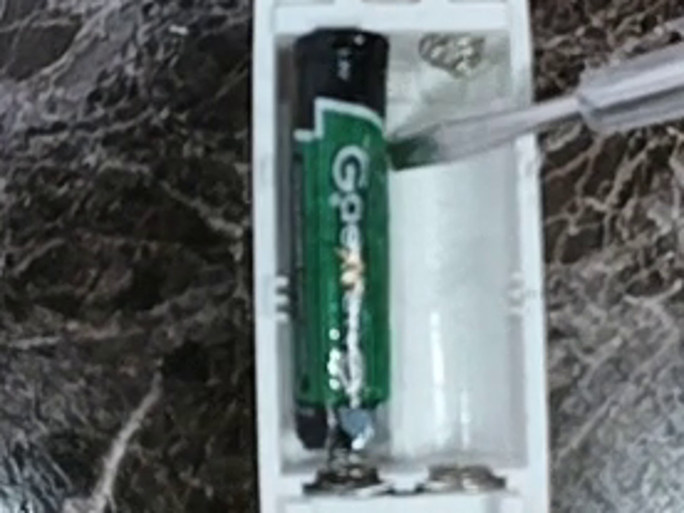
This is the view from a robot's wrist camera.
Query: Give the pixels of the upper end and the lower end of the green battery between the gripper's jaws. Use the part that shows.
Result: column 343, row 30 and column 342, row 449
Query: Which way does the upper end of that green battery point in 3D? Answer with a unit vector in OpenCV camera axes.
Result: (0.00, -1.00, 0.06)
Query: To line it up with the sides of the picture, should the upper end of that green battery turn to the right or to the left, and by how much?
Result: 0 deg.
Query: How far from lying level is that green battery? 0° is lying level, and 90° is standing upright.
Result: 3 deg.
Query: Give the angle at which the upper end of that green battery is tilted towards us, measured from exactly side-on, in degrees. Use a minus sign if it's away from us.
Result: -5
